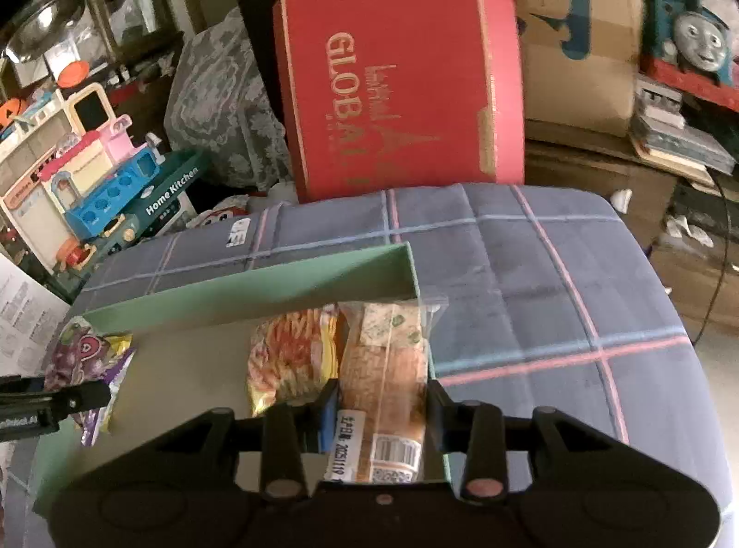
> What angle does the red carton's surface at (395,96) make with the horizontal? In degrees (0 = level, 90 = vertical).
72 degrees.
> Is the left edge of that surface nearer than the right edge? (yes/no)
No.
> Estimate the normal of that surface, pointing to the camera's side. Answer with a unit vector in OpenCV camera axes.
[-0.27, 0.47, -0.84]
